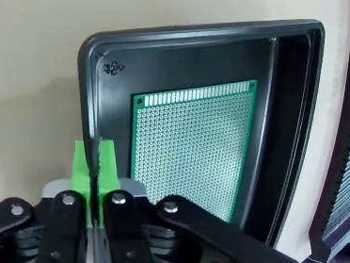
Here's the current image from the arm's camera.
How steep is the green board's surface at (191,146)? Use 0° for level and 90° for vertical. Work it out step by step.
Normal (right, down, forward): (0.40, 0.42, -0.81)
Up: (0.57, 0.37, -0.73)
Result: 11°
